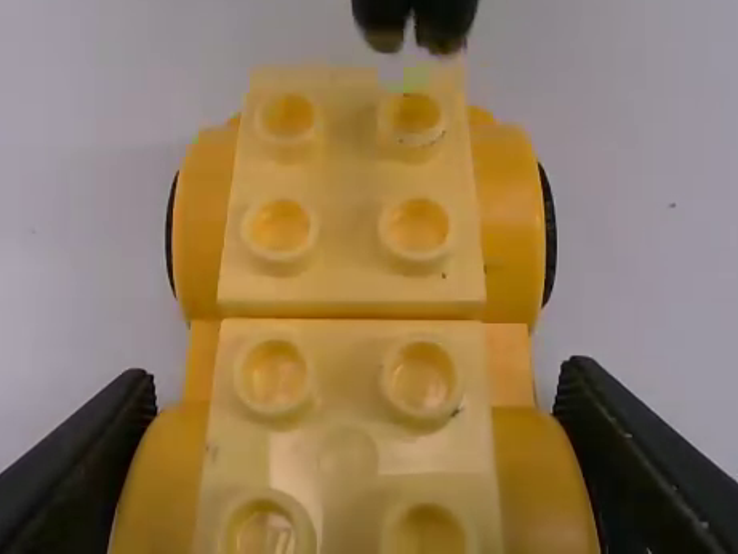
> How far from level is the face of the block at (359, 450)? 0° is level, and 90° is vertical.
3°
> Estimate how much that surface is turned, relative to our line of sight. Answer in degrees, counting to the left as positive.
0
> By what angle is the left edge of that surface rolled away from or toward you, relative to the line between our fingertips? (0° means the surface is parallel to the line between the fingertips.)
away by 1°
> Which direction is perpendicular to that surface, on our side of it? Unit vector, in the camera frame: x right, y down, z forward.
(0.01, -0.34, -0.94)
